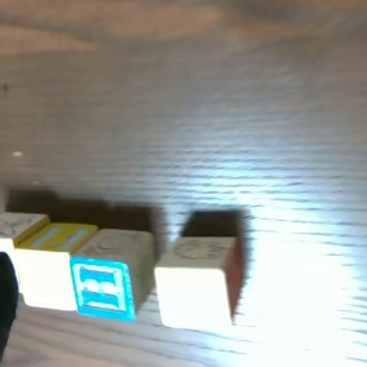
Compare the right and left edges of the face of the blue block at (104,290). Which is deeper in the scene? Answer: Left
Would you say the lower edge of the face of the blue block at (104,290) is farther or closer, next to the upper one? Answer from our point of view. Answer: Farther
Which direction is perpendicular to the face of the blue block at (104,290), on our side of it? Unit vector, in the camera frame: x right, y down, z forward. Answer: [-0.33, 0.32, -0.89]
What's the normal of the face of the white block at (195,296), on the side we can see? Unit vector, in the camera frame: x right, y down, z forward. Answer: [-0.28, 0.31, -0.91]
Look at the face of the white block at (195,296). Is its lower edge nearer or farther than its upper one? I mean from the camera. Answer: Farther
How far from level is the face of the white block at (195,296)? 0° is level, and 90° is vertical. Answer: 3 deg
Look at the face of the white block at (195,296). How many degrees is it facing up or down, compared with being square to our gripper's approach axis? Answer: Up by 13 deg
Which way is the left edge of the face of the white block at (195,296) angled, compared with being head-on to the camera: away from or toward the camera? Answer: Away
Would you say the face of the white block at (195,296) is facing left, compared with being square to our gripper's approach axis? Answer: Yes
